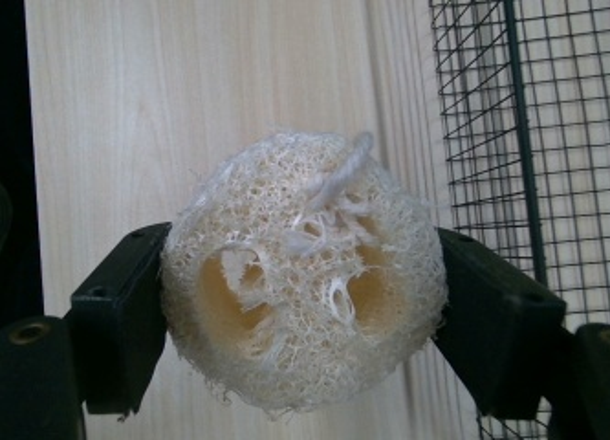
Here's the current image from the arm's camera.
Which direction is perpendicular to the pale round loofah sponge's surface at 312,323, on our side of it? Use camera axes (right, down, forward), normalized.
x=0.11, y=0.20, z=-0.97

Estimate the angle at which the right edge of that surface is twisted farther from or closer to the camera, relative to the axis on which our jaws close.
closer by 1°

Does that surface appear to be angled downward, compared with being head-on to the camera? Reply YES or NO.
YES

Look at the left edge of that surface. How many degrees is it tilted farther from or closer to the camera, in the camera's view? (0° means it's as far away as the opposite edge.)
closer by 8°

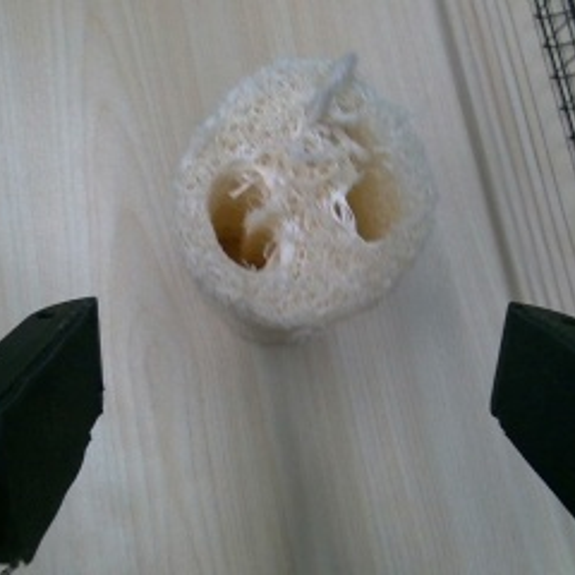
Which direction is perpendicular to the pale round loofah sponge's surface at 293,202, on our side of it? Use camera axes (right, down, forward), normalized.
x=0.07, y=0.07, z=-0.99

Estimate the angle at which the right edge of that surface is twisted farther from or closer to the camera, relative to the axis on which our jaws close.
closer by 1°

